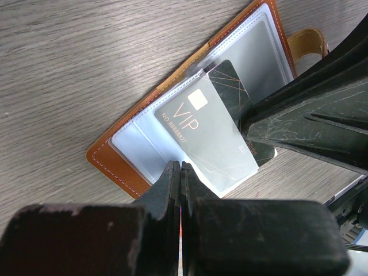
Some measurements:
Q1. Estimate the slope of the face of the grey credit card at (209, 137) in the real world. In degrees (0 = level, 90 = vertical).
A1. 16°

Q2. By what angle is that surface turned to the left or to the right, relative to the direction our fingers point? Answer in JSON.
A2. {"direction": "right", "degrees": 13}

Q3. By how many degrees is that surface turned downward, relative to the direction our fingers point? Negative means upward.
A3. -24

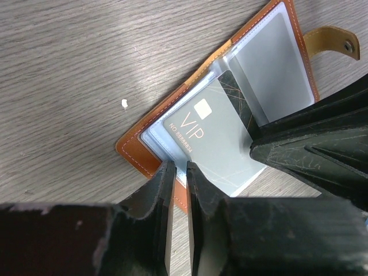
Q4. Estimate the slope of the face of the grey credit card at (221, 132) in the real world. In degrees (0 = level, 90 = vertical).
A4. 4°

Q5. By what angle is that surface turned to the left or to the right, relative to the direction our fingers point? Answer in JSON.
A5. {"direction": "right", "degrees": 26}

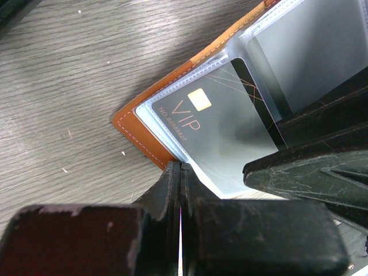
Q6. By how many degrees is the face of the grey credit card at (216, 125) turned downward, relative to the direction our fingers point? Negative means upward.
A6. -18

